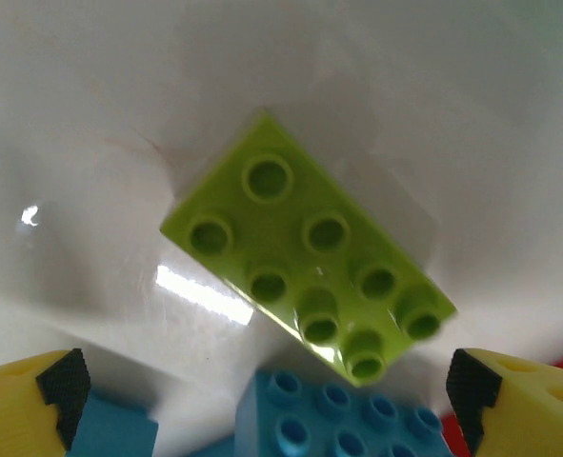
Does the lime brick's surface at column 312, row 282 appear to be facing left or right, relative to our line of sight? Right.
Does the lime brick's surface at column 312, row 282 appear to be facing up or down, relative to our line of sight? Down.
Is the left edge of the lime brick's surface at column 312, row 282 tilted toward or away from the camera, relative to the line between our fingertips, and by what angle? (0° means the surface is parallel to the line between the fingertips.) Toward the camera by 4 degrees.
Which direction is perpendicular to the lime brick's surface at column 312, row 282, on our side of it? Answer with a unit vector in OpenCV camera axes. [0.11, 0.38, -0.92]
